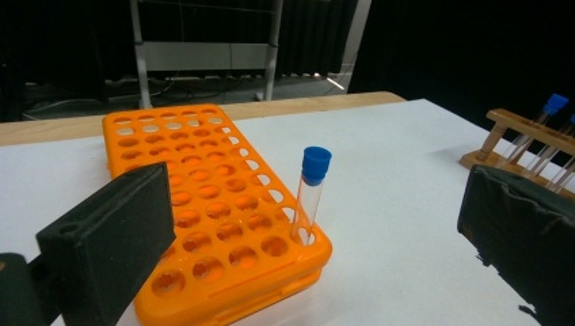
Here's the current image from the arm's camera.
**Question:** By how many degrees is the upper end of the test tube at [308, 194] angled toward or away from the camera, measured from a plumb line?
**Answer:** 1 degree toward

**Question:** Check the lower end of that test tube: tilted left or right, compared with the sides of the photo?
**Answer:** left

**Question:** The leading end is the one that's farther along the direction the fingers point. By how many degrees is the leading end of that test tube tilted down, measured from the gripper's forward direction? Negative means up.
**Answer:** 73

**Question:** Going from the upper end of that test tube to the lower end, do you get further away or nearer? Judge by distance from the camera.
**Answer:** further away

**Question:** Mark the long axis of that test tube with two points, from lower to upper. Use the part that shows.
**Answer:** [299, 244] and [318, 146]

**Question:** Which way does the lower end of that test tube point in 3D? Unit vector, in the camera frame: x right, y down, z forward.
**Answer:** (-0.11, 0.82, 0.57)

